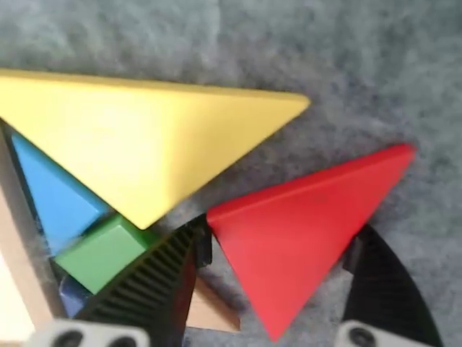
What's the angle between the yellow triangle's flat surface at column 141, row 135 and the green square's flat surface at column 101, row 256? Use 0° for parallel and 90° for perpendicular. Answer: 3°.
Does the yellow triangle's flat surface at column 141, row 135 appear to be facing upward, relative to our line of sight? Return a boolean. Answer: False
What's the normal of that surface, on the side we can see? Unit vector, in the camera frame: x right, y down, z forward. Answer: (-0.01, 0.50, -0.87)
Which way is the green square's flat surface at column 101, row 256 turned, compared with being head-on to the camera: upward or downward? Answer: Down.
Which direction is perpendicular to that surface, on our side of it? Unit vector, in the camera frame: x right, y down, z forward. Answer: (-0.06, 0.50, -0.87)
